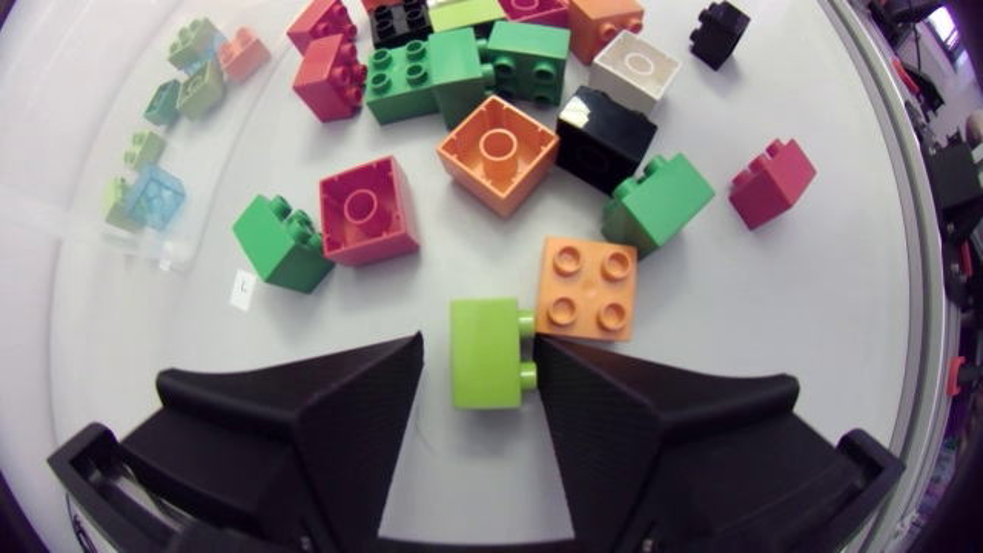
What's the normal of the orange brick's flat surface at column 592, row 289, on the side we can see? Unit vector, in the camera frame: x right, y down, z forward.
(-0.04, -0.19, -0.98)
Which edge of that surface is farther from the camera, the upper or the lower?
The upper edge.
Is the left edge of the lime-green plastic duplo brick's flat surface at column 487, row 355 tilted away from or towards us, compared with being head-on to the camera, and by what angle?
4 degrees away from us.
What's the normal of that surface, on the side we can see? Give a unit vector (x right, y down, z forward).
(-0.07, -0.18, -0.98)
